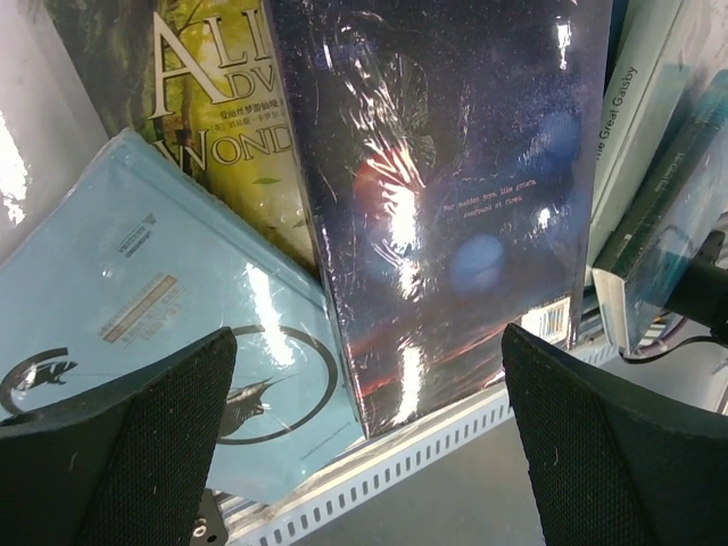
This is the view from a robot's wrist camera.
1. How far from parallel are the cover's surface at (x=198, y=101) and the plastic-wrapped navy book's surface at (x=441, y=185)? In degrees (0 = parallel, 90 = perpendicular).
8 degrees
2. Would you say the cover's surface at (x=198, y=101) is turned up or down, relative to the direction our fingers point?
Up
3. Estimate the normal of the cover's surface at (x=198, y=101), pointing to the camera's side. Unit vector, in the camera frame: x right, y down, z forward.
[0.22, 0.47, -0.85]
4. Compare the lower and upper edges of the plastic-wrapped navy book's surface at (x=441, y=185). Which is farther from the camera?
The lower edge
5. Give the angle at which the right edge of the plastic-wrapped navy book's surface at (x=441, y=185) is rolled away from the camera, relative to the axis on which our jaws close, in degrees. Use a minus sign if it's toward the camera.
22
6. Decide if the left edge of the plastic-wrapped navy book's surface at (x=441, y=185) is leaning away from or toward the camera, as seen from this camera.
Toward the camera
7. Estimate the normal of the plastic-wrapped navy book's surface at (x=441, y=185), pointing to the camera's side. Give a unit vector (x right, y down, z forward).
[0.35, 0.41, -0.84]
